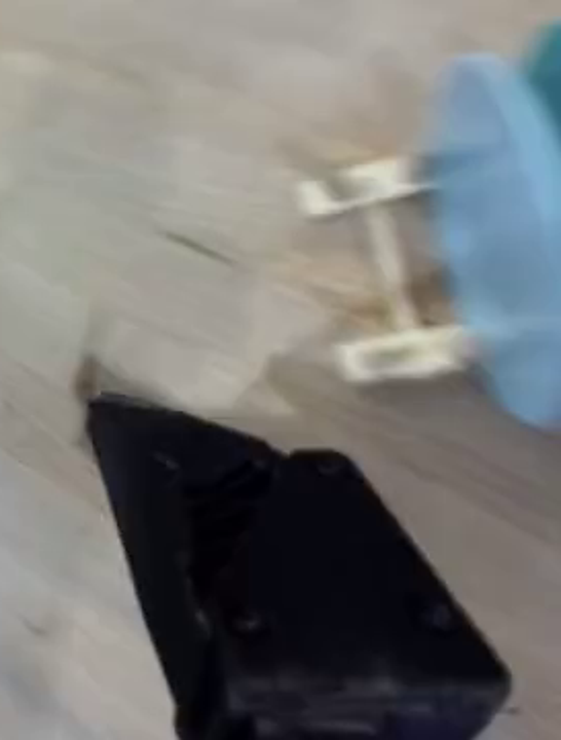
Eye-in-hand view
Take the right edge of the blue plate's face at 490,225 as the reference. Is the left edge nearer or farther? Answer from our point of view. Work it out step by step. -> Normal (right, down, forward): (-0.99, 0.16, -0.04)
Result: Farther.
